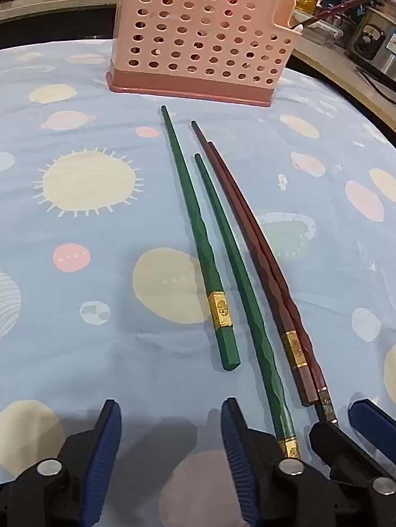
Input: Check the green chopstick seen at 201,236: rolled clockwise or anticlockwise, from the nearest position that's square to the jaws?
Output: Anticlockwise.
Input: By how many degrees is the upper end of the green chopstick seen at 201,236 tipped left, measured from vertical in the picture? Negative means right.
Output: 15
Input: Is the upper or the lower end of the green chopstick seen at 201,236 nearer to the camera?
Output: The lower end.
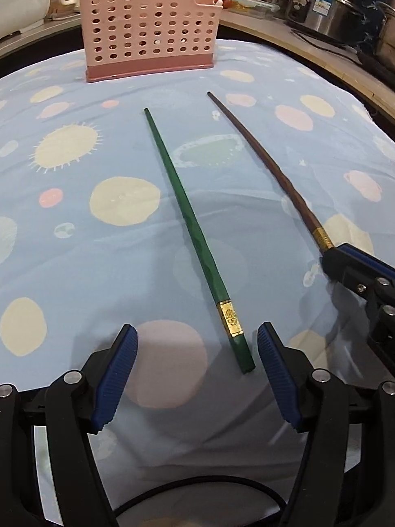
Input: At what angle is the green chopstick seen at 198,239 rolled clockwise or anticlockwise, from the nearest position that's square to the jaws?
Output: 24 degrees anticlockwise.
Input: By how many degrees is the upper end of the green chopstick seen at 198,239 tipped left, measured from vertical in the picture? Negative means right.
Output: 21
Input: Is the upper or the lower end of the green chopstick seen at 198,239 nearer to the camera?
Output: The lower end.
